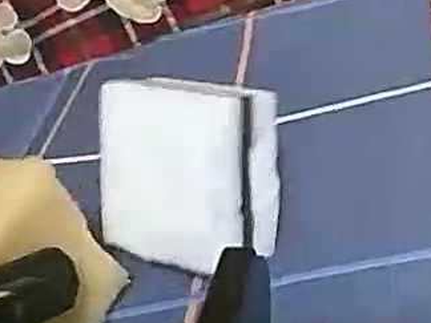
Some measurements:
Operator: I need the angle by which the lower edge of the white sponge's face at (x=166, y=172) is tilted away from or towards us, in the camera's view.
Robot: Away by 10°.
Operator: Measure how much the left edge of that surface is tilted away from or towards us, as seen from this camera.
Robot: Away by 39°.
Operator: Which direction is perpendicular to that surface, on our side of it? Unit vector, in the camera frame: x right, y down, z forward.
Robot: (-0.58, 0.12, -0.80)
